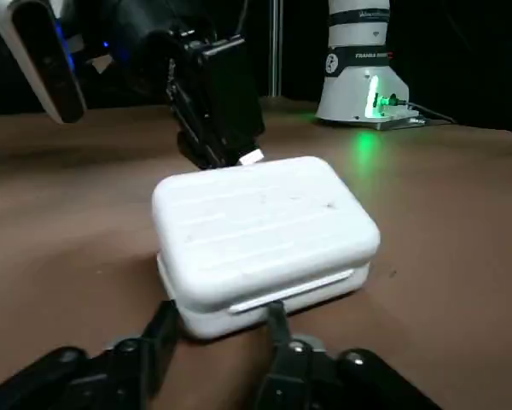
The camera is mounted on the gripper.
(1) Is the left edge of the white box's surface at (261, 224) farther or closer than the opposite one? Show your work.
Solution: Normal (right, down, forward): x=0.17, y=-0.64, z=-0.75
Result: Closer
